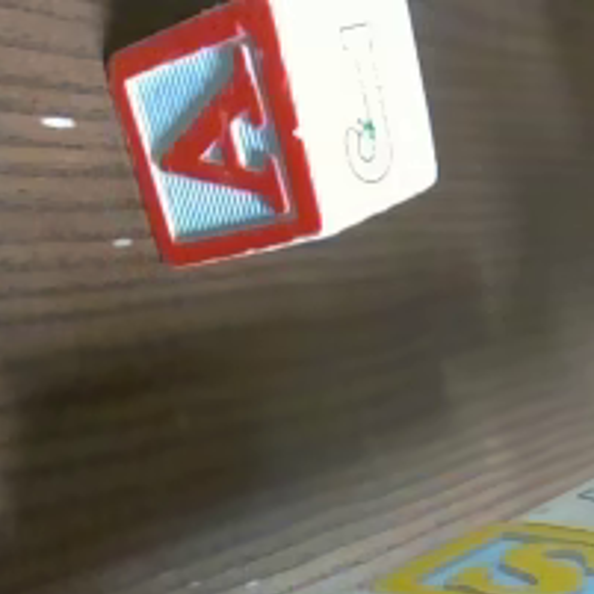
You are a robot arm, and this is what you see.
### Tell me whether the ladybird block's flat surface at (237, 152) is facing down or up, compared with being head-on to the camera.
Down

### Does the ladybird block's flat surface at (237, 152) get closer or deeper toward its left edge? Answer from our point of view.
Deeper

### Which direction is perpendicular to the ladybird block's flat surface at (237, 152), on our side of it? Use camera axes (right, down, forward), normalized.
x=-0.58, y=0.29, z=-0.76

